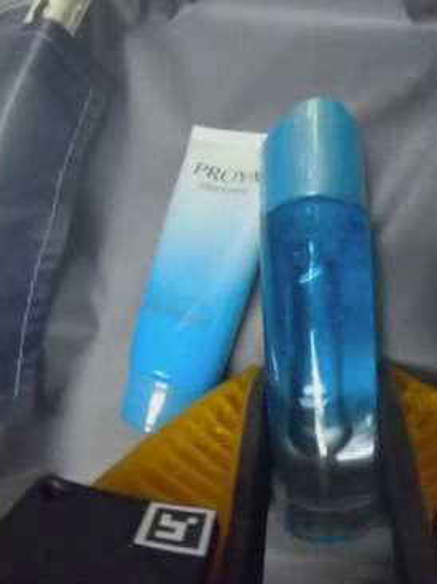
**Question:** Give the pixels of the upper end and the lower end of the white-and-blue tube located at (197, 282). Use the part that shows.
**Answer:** (241, 128) and (163, 436)

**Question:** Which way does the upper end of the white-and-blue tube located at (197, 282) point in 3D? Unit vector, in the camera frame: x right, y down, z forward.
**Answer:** (0.22, -0.97, 0.07)

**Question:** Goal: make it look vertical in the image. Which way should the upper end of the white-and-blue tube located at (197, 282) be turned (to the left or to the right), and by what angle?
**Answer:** Turn it 14° left

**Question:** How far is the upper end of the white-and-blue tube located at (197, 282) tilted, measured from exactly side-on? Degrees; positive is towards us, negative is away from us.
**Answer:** -5

